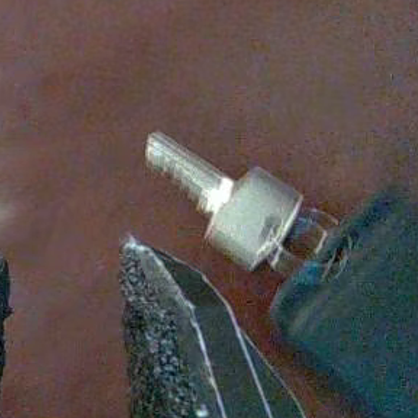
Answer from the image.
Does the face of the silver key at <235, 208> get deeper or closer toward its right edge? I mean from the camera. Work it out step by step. Normal (right, down, forward): (0.18, -0.39, -0.90)
Result: deeper
